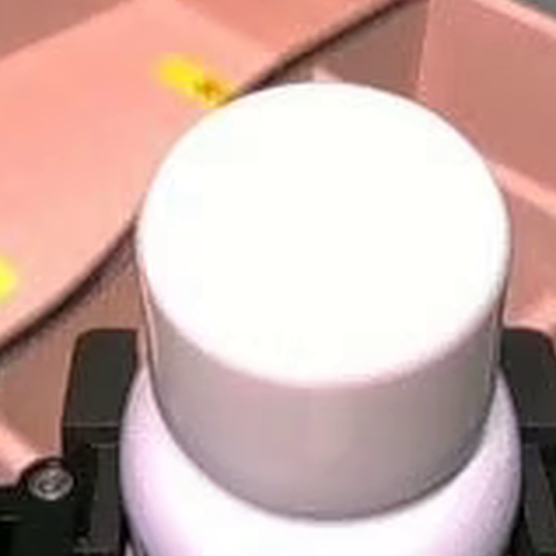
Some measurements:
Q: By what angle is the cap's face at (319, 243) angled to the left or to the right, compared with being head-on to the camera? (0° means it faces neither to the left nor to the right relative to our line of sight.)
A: to the left by 2 deg
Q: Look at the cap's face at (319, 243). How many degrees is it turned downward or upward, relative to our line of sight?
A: upward by 40 deg
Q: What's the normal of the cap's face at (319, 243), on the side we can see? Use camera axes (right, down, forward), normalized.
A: [-0.04, -0.62, -0.78]
